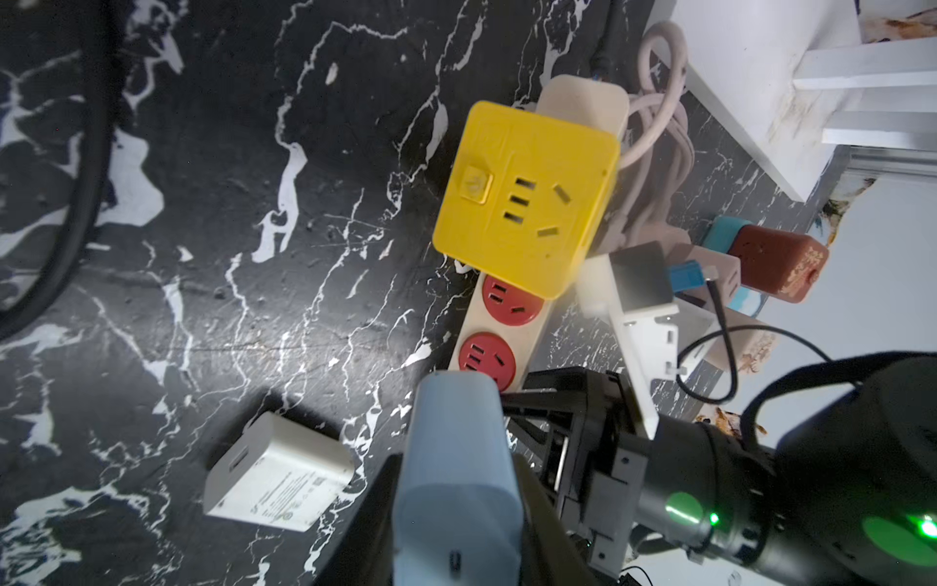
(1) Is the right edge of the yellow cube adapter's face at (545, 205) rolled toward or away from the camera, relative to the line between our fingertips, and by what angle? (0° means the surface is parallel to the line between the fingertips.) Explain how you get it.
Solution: Normal (right, down, forward): [-0.32, 0.13, -0.94]
Line between the fingertips: [1.00, 0.00, 0.03]
Result: 20 degrees toward
